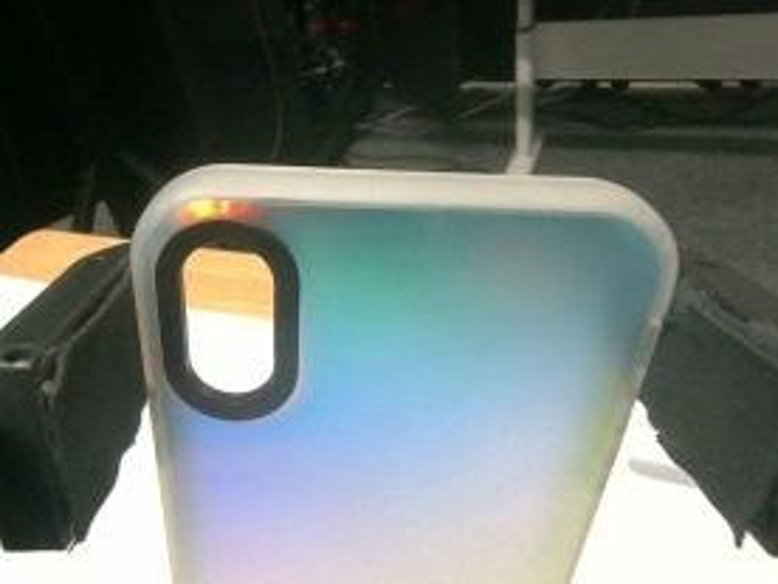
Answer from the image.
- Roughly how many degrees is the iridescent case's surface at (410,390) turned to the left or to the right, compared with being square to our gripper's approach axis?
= 0°
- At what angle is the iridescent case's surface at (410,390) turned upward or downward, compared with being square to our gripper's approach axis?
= 4° down
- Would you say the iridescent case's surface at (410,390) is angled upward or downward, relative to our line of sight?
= down
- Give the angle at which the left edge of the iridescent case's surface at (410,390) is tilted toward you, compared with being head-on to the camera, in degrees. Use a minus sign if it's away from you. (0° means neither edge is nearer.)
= 8
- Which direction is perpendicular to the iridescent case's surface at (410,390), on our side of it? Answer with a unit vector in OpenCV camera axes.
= [0.09, 0.44, -0.89]
